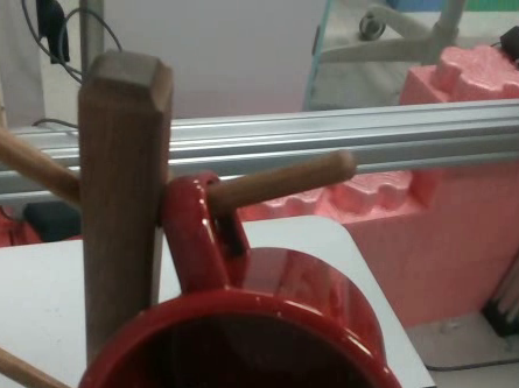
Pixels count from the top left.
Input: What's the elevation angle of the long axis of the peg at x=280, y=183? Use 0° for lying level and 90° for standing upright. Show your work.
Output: Ends: right x=355, y=164; left x=207, y=201
Axis, left to right (right, down, forward): x=0.93, y=-0.23, z=-0.30
Up: x=0.20, y=-0.78, z=-0.59
Result: 33°
